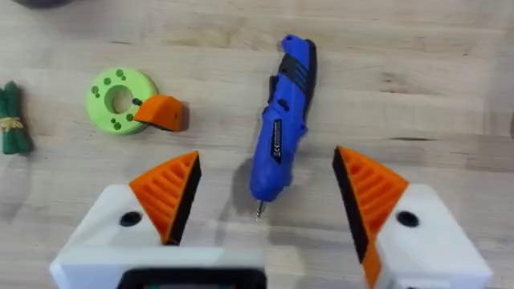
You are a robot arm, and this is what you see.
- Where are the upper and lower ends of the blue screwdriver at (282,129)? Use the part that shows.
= (306,38) and (258,218)
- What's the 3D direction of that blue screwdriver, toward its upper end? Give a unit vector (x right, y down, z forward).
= (0.27, -0.96, 0.11)
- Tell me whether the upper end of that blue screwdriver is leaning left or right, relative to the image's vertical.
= right
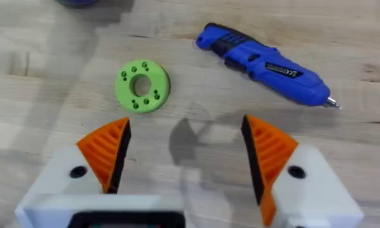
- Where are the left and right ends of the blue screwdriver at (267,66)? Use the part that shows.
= (202,28) and (341,109)
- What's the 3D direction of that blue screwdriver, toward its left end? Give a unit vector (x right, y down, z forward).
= (-0.81, -0.56, 0.17)
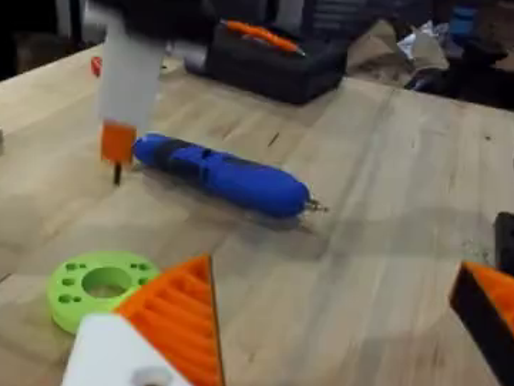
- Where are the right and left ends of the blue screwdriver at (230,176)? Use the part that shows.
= (325,209) and (134,143)
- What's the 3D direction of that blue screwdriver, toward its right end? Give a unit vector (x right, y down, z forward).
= (0.87, 0.31, -0.38)
